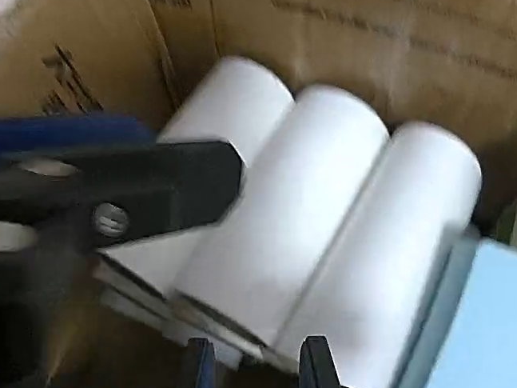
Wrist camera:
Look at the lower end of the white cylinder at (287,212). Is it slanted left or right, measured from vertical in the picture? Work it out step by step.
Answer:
Ends: lower (221,328); upper (352,95)
Result: left
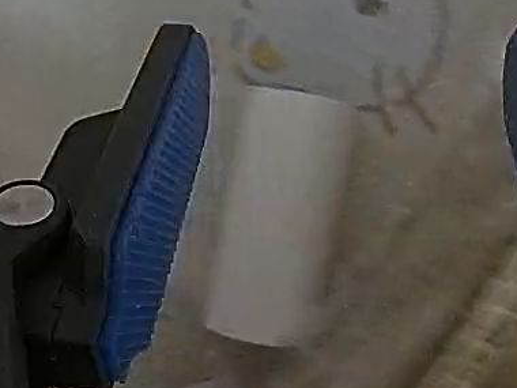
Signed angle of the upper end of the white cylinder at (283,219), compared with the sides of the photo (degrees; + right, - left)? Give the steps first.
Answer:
Ends: upper (307,92); lower (259,344)
Result: 11
